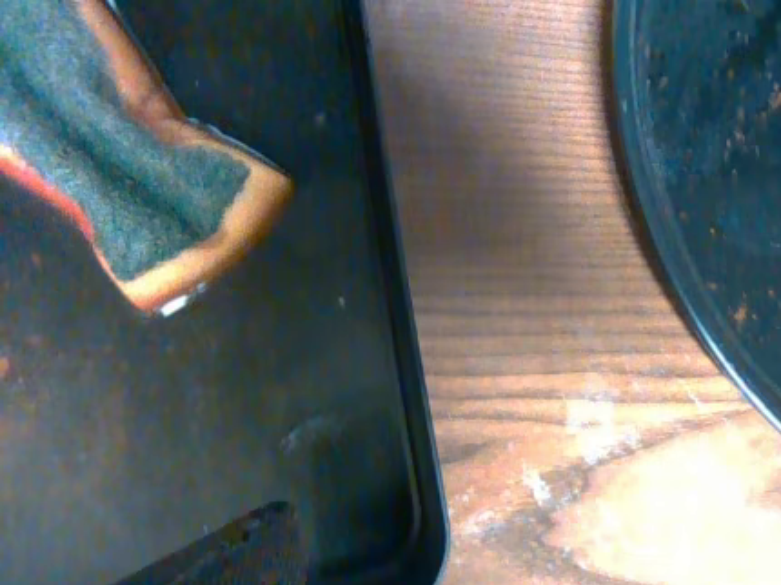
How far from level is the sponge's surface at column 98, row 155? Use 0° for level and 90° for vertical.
3 degrees
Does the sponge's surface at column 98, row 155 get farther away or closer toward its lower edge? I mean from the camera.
Closer
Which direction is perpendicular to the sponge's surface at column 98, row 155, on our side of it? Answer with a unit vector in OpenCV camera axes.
[-0.02, -0.18, -0.98]
